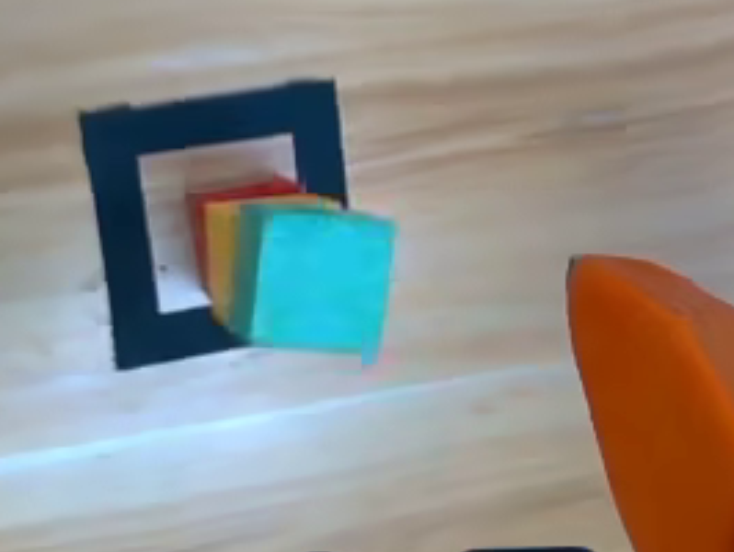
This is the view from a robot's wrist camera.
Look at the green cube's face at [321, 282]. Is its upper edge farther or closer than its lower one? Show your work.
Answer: Normal (right, down, forward): (0.33, 0.18, -0.93)
Result: Closer.
